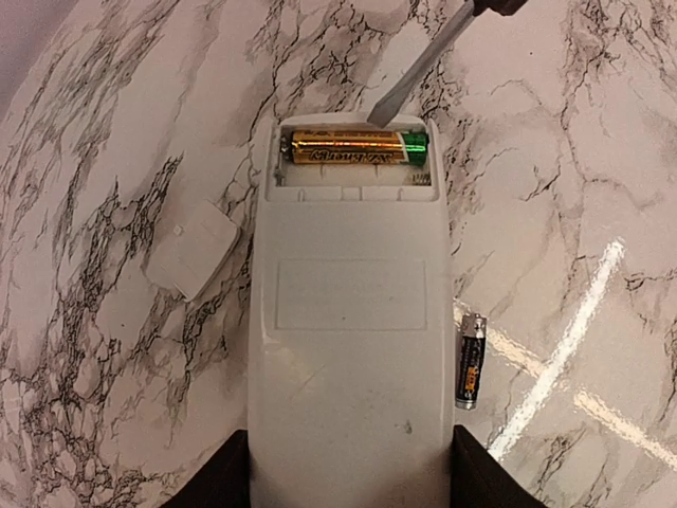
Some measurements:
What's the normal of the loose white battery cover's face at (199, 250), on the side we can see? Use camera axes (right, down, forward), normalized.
[-0.22, -0.11, -0.97]

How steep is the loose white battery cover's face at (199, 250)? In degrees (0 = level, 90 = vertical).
1°

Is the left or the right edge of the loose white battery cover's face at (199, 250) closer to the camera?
right

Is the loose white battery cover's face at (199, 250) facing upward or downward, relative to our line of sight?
up

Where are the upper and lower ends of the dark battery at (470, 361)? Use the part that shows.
(475, 313) and (464, 408)

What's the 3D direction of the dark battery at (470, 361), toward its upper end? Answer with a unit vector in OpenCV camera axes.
[0.10, -0.98, 0.16]

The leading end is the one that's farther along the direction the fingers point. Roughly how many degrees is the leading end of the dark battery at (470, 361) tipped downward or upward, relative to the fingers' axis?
58° up

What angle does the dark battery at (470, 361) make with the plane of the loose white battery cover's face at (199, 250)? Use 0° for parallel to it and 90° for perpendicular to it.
4°

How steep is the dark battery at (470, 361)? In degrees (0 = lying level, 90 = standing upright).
3°

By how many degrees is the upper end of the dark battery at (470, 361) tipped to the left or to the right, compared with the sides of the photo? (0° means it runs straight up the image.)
6° right

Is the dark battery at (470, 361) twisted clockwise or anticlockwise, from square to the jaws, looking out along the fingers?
clockwise

